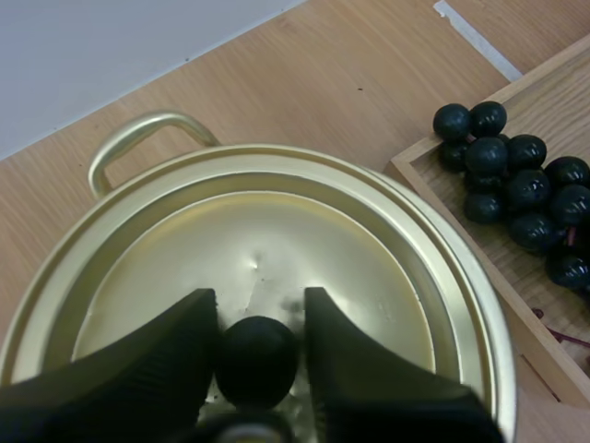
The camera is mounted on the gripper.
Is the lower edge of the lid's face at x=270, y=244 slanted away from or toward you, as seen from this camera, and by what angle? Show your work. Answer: Normal (right, down, forward): x=0.04, y=-0.21, z=-0.98
Result: 8 degrees toward
